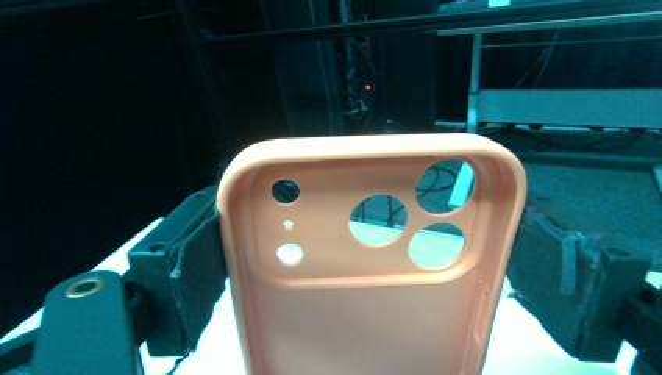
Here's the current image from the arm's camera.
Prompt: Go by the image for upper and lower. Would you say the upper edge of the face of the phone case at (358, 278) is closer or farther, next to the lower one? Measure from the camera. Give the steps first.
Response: Normal (right, down, forward): x=0.02, y=0.31, z=-0.95
Result: Closer.

